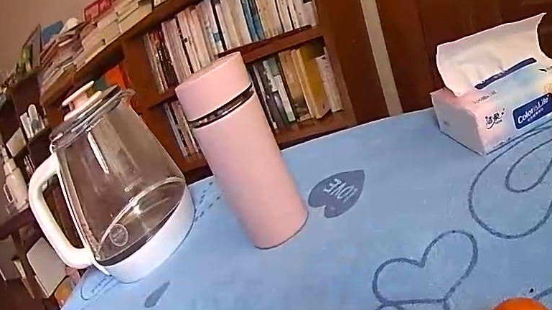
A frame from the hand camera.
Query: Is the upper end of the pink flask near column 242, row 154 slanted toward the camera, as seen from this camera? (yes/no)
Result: yes
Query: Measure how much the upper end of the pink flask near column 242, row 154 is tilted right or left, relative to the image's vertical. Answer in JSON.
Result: {"direction": "left", "degrees": 23}
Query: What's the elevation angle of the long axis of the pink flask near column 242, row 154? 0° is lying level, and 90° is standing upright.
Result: 89°
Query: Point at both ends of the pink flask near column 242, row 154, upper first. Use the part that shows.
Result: column 208, row 64 and column 284, row 241
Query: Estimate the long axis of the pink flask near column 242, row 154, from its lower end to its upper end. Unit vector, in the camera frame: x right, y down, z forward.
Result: (-0.40, -0.86, -0.32)
